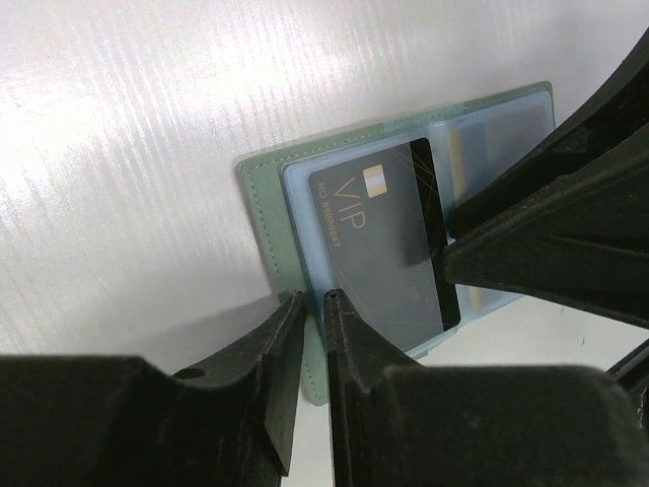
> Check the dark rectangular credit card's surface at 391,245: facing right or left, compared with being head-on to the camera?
Right
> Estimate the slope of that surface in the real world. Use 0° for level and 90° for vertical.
1 deg
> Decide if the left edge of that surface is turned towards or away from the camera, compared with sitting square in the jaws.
Towards the camera
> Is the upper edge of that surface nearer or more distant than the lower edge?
Nearer
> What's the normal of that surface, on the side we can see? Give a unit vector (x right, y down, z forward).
(0.41, 0.15, -0.90)
